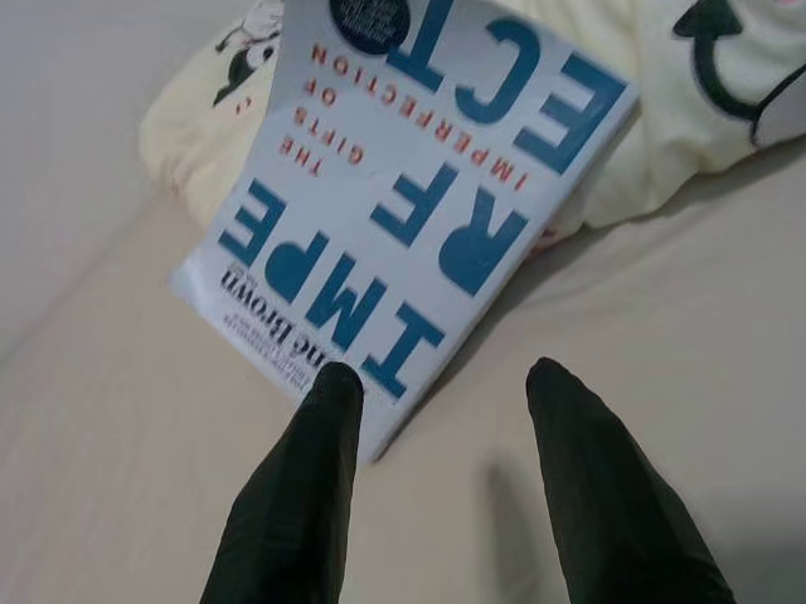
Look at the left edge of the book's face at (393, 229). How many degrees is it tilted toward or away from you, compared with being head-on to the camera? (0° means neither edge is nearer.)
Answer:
25 degrees away
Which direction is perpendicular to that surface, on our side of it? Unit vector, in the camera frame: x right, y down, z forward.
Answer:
[-0.40, 0.05, -0.92]
